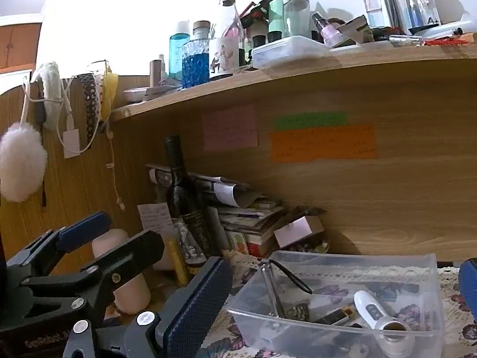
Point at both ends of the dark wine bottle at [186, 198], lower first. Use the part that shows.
[209, 258] and [167, 137]
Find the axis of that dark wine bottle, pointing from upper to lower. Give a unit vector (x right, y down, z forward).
(0.33, 0.94, 0.00)
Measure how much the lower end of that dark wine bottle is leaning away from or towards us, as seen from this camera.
0°
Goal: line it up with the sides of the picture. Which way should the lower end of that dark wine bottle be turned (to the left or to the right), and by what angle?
turn it left by 19°
